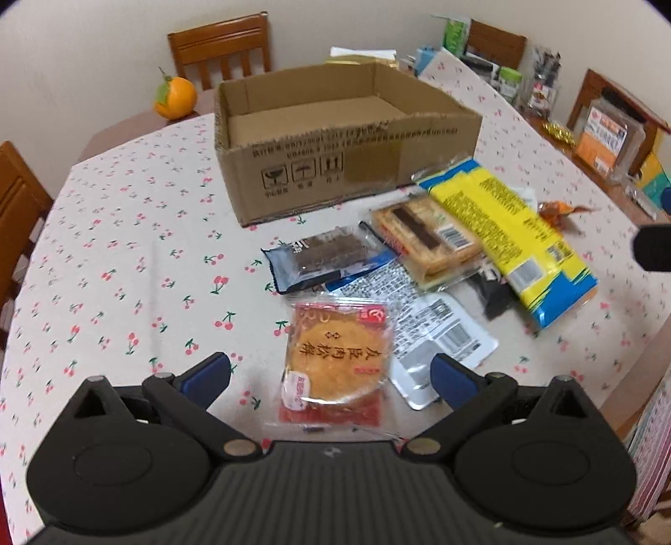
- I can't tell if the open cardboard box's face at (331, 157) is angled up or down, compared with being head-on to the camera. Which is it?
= Down
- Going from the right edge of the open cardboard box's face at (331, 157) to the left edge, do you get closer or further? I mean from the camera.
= Closer
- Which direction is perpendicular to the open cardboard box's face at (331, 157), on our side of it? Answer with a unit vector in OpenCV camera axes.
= (0.35, 0.74, -0.57)
